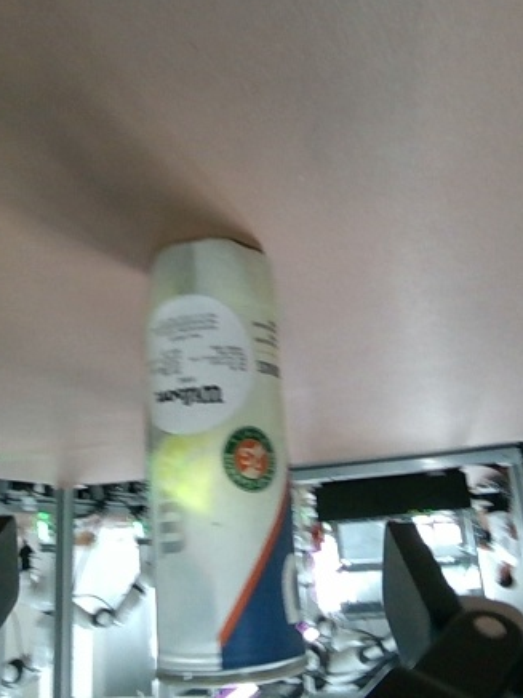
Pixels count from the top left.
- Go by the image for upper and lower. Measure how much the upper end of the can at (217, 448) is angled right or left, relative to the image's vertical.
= left by 3 degrees
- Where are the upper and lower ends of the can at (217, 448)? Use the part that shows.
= (208, 240) and (228, 684)
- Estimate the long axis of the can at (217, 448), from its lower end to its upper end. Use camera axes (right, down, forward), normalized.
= (-0.06, -0.97, 0.24)
